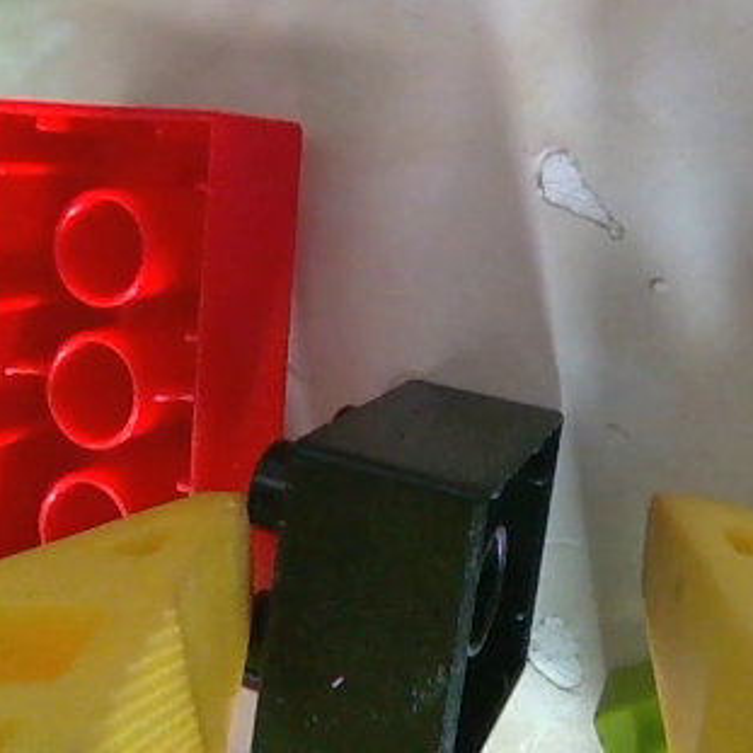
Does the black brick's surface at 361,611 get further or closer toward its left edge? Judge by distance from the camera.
further
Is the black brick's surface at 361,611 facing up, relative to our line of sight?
no
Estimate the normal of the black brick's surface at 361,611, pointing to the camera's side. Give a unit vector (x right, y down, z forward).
(-0.36, 0.16, -0.92)
